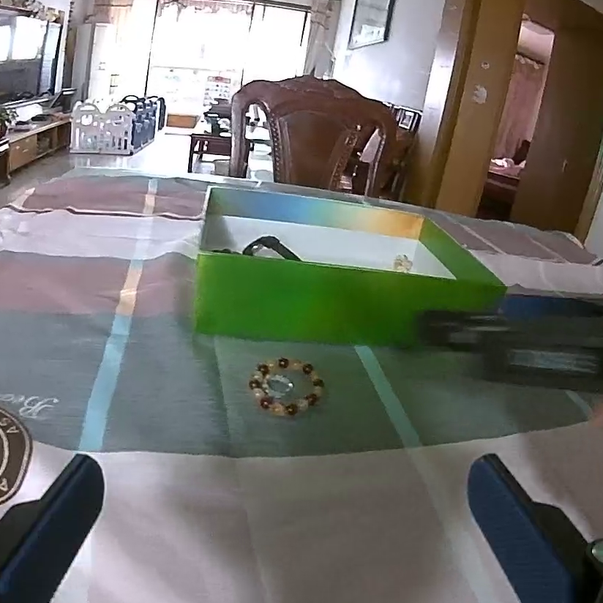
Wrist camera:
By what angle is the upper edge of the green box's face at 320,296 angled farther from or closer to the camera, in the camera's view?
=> 30° closer to the camera
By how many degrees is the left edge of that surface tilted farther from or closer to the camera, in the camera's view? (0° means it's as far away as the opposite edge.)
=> 12° closer to the camera
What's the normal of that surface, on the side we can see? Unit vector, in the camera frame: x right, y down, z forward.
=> [0.14, 0.51, -0.85]
